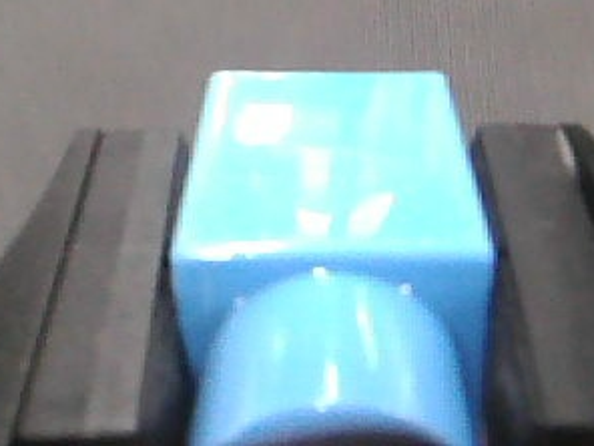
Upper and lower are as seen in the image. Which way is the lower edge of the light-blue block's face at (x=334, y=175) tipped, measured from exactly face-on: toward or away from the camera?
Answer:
toward
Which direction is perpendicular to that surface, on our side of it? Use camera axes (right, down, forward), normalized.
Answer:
[-0.01, -0.74, -0.67]
